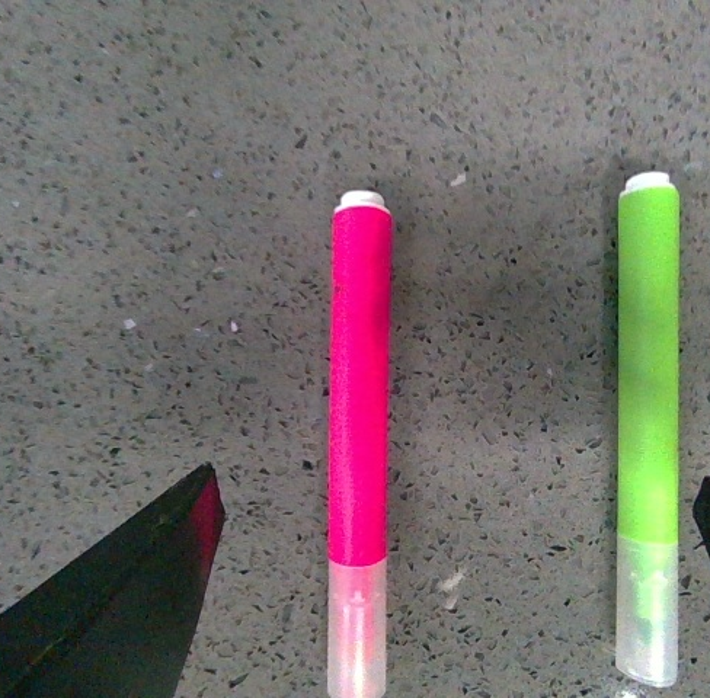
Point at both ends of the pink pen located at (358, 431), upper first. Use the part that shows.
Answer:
(363, 191) and (353, 697)
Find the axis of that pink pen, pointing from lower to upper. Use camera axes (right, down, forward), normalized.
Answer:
(0.02, -1.00, 0.05)
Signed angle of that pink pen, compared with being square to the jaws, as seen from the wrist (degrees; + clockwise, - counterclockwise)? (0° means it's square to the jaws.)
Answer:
0
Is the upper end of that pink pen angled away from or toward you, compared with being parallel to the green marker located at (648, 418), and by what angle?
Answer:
toward me by 1 degree
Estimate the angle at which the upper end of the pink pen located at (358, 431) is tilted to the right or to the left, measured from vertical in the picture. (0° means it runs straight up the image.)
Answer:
to the right by 1 degree
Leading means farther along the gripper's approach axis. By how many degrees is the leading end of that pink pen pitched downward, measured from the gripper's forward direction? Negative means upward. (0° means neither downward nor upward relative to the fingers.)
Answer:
-58
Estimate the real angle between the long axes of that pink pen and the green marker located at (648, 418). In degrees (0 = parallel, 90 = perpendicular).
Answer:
1 degree
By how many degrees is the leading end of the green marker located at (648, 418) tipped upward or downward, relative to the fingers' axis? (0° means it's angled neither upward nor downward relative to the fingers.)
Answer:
upward by 57 degrees
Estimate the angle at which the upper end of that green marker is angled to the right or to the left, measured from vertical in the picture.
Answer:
0 degrees
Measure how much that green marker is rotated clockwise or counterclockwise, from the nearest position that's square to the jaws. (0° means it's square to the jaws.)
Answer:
0 degrees
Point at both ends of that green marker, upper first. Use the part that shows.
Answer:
(647, 172) and (647, 684)
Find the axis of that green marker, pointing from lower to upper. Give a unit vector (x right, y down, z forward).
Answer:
(0.03, -1.00, 0.07)
